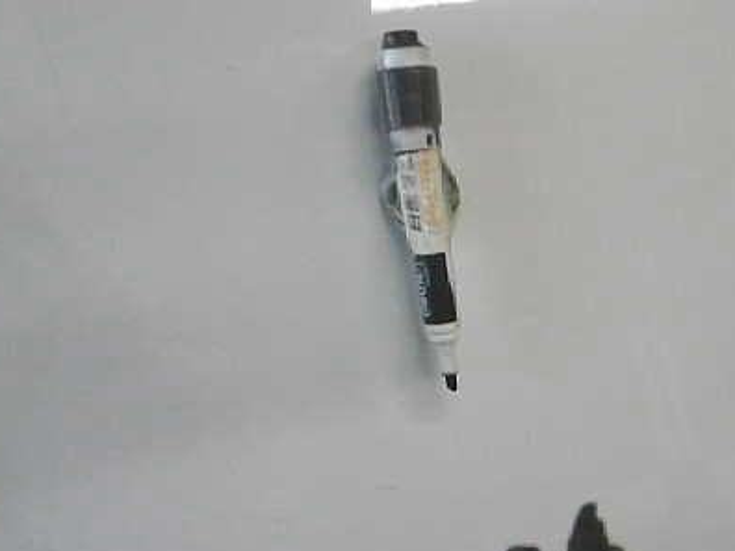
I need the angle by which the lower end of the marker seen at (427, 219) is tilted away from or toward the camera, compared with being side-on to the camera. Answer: Away by 8°
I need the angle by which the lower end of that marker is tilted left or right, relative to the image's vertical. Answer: Right by 7°
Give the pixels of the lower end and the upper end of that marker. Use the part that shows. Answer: (448, 391) and (404, 30)
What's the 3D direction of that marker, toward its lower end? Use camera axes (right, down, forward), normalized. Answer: x=0.13, y=0.97, z=0.19
